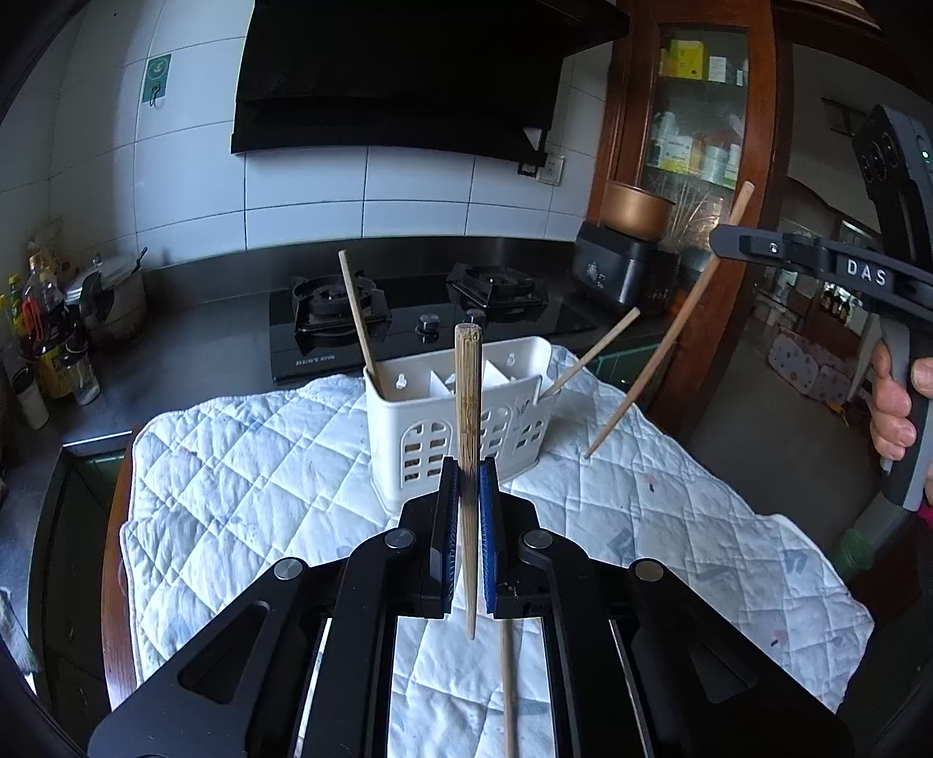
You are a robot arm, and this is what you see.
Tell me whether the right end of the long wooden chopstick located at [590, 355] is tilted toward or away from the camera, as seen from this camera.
toward
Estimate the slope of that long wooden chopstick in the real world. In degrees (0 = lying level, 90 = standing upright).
63°
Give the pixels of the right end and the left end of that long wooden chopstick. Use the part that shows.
[639, 309] and [540, 400]
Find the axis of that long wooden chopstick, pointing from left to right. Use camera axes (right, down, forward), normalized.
(0.37, -0.50, -0.78)
